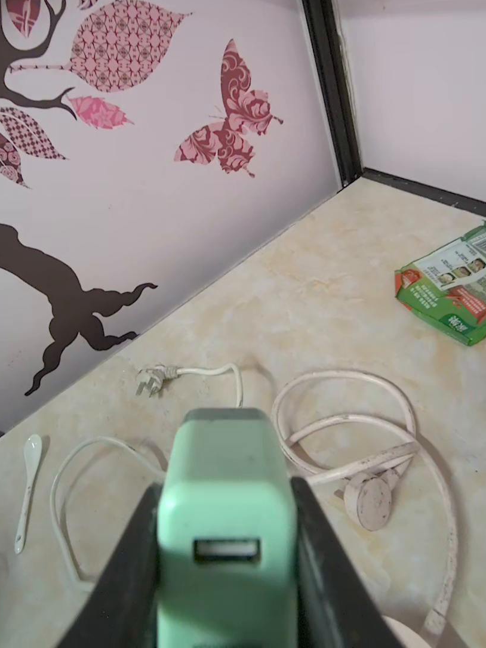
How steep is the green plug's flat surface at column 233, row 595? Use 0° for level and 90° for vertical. 54°.
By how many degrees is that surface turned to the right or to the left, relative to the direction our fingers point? 0°.
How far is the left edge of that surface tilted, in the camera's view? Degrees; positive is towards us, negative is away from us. 2
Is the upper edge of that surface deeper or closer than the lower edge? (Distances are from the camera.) Closer.
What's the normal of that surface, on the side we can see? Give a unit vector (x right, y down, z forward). (0.05, 0.09, -0.99)
